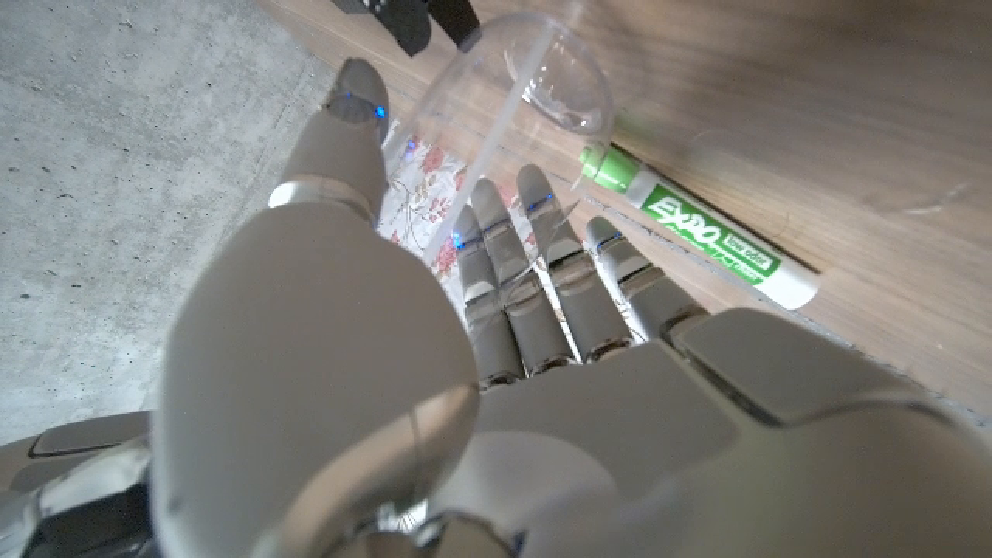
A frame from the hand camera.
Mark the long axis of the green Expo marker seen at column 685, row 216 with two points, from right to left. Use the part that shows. column 809, row 300 and column 585, row 147
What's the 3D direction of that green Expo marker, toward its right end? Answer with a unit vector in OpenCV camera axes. (0.80, 0.58, -0.14)
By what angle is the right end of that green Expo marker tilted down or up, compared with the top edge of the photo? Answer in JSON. {"direction": "down", "degrees": 34}
